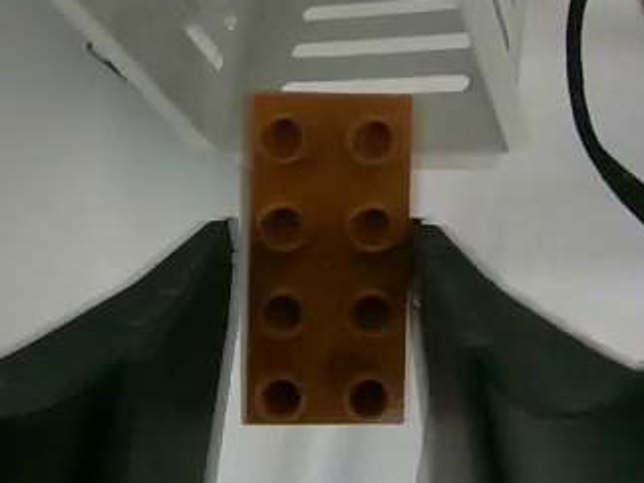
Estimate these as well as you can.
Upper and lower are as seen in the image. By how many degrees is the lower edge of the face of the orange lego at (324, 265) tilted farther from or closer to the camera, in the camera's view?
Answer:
farther from the camera by 9°
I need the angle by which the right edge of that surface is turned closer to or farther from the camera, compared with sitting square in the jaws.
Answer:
farther from the camera by 1°
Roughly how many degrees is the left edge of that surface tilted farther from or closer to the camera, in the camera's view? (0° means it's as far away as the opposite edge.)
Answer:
farther from the camera by 2°
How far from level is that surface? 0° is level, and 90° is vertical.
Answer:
61°
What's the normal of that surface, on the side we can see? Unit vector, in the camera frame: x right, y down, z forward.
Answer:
(-0.03, 0.12, -0.99)
